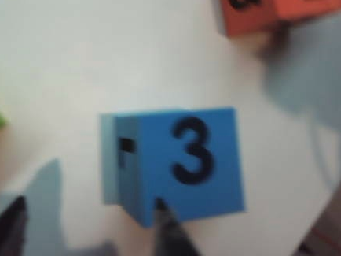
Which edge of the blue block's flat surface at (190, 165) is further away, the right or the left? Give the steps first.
Normal (right, down, forward): x=0.38, y=0.00, z=-0.93
Result: right
